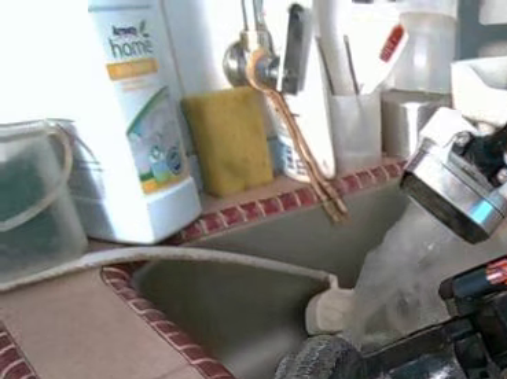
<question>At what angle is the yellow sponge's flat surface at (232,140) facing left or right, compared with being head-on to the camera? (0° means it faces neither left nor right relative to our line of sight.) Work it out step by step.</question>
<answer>Normal (right, down, forward): x=0.49, y=0.12, z=-0.86
Result: 28 degrees right.</answer>
